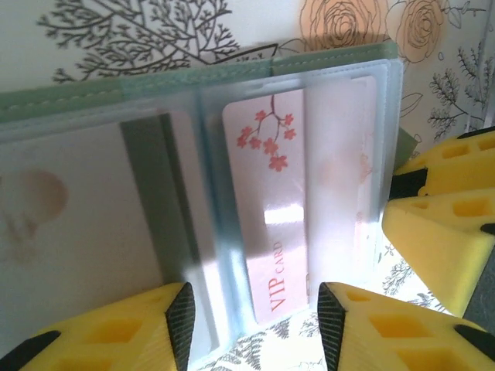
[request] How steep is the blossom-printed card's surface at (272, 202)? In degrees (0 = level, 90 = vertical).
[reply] 5 deg
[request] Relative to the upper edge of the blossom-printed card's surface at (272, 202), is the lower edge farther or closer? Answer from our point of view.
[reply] farther
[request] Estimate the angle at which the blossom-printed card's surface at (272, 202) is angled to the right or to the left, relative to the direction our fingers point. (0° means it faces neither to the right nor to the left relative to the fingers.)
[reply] right by 24 deg
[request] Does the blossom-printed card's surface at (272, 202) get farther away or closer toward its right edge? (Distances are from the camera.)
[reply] farther away
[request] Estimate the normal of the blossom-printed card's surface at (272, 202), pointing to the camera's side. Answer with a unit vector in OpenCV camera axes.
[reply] [0.39, 0.35, -0.85]
